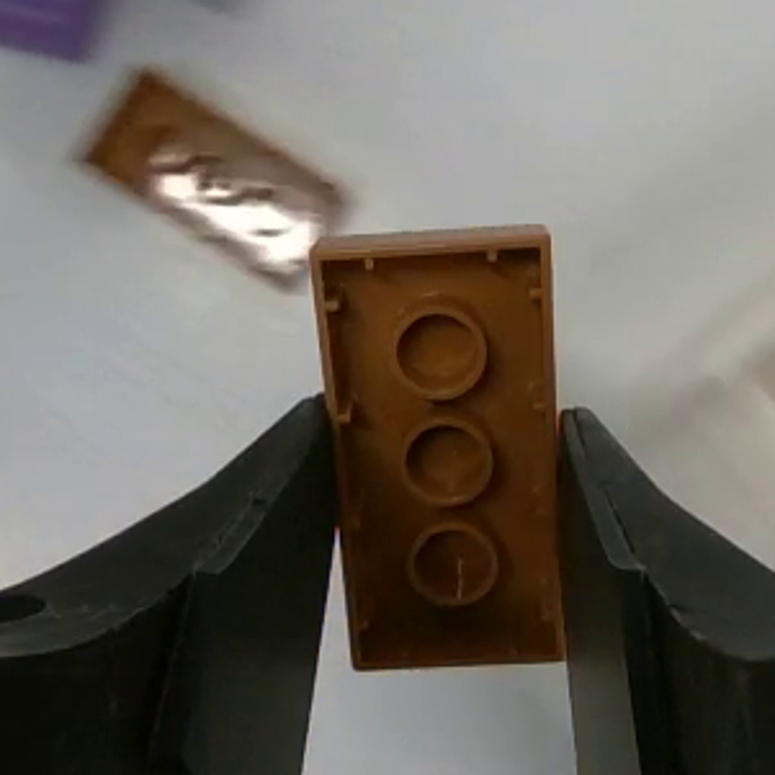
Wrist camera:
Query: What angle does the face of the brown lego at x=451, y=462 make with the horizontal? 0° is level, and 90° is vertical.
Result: 9°
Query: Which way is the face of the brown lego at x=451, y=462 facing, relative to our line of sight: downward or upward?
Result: Downward
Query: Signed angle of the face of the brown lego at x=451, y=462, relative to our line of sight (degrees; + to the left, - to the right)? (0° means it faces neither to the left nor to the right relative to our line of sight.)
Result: 4
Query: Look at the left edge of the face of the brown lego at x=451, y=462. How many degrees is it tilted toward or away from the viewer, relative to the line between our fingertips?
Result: Away from the viewer by 1°
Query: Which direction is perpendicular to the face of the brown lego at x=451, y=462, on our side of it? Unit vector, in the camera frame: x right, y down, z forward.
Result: [-0.13, 0.17, -0.98]
